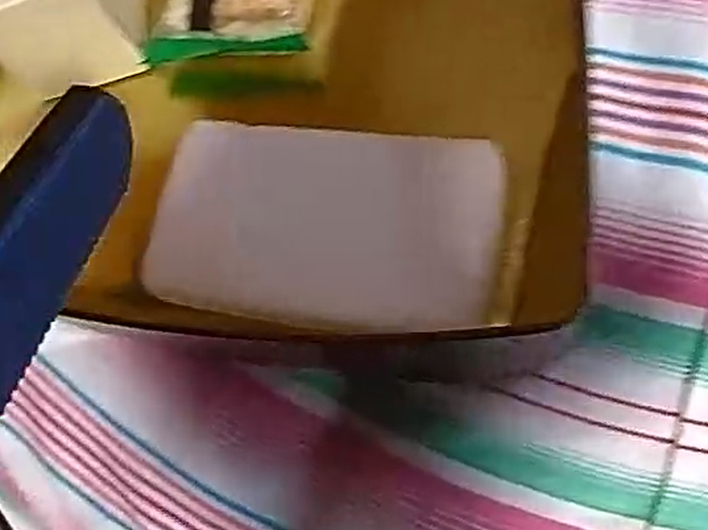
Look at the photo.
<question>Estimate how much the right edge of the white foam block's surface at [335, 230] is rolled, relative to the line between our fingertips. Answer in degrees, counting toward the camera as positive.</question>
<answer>8</answer>
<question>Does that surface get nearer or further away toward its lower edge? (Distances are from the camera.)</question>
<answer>nearer</answer>
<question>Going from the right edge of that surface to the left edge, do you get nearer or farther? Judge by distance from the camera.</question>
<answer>farther</answer>
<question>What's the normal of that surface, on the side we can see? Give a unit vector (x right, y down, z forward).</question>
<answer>x=-0.25, y=-0.28, z=-0.93</answer>
